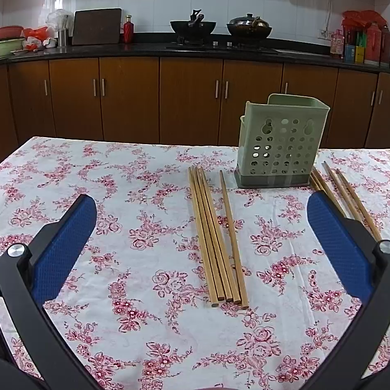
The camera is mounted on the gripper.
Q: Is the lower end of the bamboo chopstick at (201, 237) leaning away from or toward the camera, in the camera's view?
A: Toward
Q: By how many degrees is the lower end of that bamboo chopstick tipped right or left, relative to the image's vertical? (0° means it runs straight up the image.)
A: Right by 10 degrees
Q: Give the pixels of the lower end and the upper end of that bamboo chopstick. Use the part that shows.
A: (214, 306) and (189, 167)
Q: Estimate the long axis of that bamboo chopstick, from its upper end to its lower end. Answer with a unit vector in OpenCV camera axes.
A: (0.10, 0.58, -0.81)
